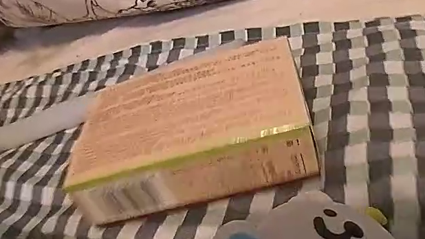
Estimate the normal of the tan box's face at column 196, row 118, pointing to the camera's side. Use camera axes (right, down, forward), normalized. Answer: (-0.31, -0.76, -0.57)
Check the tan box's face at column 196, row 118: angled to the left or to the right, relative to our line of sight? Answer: to the left
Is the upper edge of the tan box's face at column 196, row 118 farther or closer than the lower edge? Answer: farther
